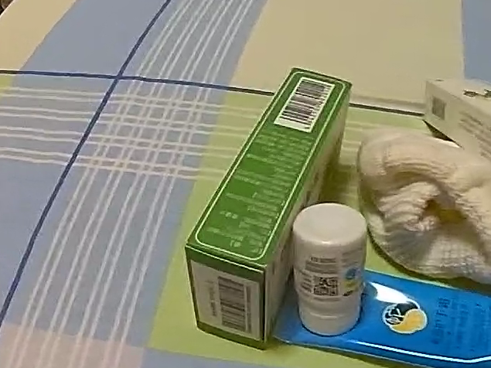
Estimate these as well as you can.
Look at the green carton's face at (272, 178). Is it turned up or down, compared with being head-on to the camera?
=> Up.
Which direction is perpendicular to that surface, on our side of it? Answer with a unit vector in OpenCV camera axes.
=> x=0.01, y=-0.69, z=-0.73
